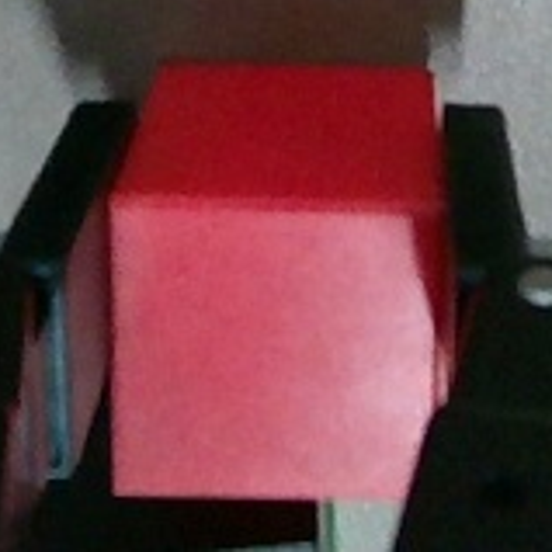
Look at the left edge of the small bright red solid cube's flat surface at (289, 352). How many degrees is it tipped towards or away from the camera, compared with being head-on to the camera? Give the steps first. Normal (right, down, forward): (-0.05, 0.50, -0.87)
Result: Away from the camera by 3°
